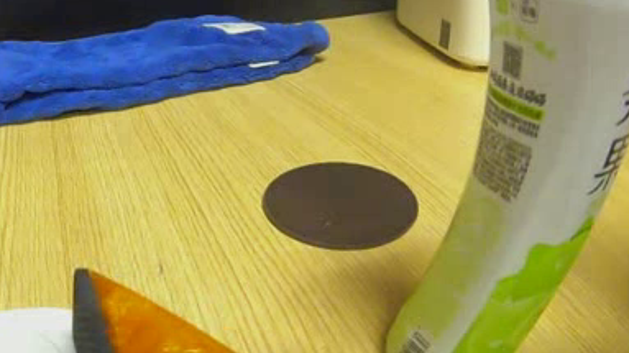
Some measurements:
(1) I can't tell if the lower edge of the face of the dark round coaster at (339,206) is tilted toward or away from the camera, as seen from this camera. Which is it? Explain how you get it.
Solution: Normal (right, down, forward): x=0.07, y=-0.83, z=-0.55
Result: Toward the camera
